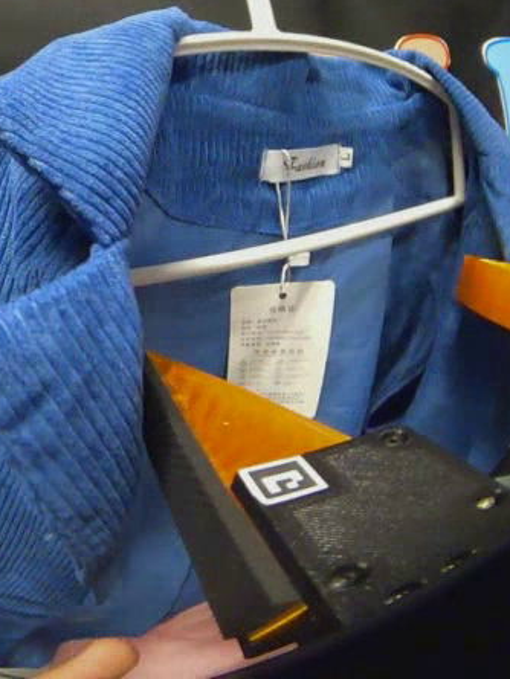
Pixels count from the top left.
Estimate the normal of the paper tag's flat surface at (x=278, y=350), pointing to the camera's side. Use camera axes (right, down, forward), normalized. (0.10, 0.52, -0.85)
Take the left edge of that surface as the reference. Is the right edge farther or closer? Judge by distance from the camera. farther
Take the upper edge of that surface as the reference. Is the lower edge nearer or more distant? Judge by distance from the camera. more distant
